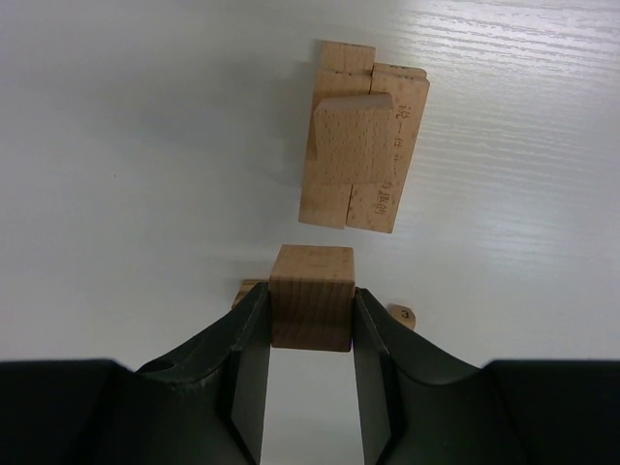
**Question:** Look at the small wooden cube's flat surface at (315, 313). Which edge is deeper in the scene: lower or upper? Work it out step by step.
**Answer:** Normal (right, down, forward): [-0.13, 0.33, -0.94]
Result: The lower edge

